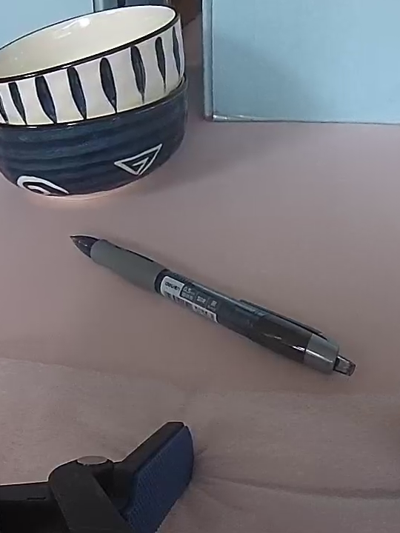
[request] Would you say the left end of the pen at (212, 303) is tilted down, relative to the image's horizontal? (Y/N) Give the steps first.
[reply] Ends: left (71, 237); right (354, 368)
Result: N
